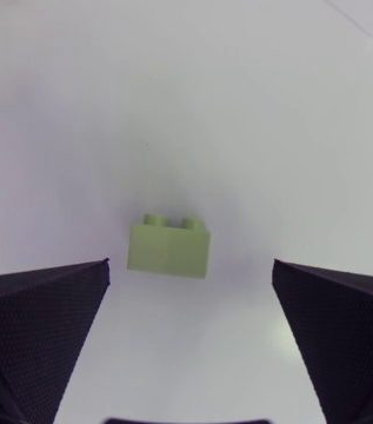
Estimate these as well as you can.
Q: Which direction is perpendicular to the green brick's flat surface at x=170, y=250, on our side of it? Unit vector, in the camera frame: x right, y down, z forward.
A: [-0.06, -0.07, -1.00]
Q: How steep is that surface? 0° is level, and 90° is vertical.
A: 1°.
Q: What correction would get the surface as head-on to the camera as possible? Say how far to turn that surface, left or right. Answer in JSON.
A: {"turn": "right", "degrees": 7}
